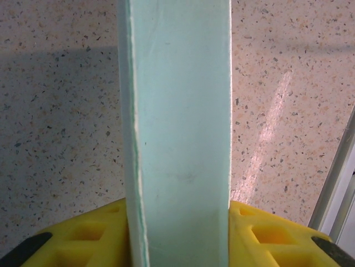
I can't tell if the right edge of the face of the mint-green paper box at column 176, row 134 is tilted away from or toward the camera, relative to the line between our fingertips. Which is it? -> away from the camera
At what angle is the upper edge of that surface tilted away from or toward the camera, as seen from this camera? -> 3° toward the camera
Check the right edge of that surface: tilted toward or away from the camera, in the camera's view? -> away from the camera
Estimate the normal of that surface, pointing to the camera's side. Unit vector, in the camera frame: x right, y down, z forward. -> x=0.19, y=0.04, z=-0.98
